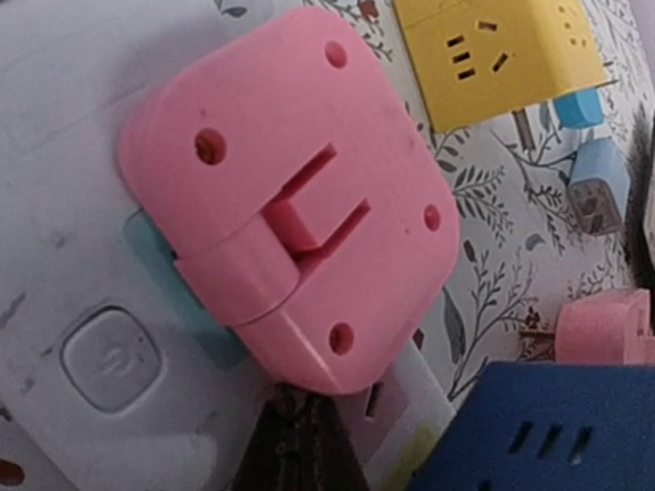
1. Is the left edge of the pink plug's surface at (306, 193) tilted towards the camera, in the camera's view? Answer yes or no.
yes
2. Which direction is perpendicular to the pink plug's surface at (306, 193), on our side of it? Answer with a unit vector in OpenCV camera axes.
[0.65, -0.11, -0.75]
